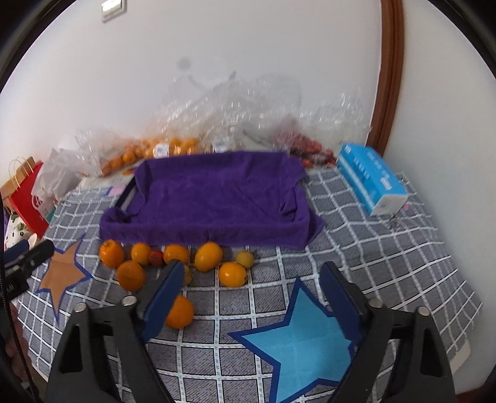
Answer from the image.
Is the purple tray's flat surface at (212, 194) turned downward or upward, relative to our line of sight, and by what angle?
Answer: Upward by 49 deg
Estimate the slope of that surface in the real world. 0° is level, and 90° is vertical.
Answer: 2 deg
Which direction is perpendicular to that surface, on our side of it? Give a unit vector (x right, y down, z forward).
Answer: [-0.03, -0.72, -0.69]
